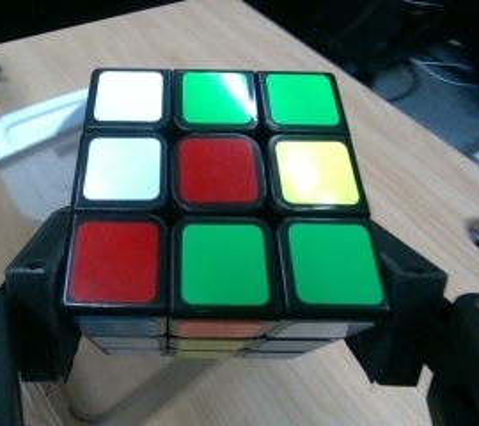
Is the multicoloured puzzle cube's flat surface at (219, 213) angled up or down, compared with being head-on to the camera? up
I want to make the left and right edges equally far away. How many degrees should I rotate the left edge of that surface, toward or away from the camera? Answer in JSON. {"turn": "away", "degrees": 8}
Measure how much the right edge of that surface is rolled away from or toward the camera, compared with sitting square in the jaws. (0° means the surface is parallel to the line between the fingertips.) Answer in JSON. {"direction": "toward", "degrees": 1}
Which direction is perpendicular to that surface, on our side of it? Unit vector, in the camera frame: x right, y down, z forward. x=0.16, y=-0.47, z=-0.87
